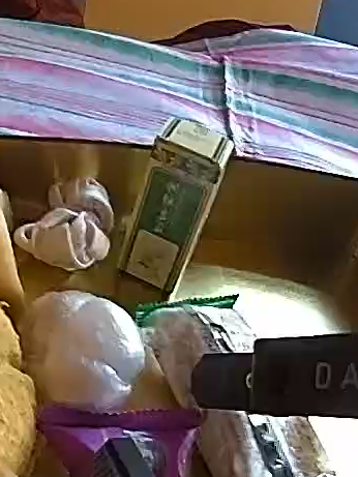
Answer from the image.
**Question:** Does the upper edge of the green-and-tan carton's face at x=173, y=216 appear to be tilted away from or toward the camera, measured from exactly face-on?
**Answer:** toward

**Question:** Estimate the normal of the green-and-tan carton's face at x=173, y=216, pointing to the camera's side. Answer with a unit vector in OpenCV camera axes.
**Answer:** [-0.23, 0.46, -0.86]

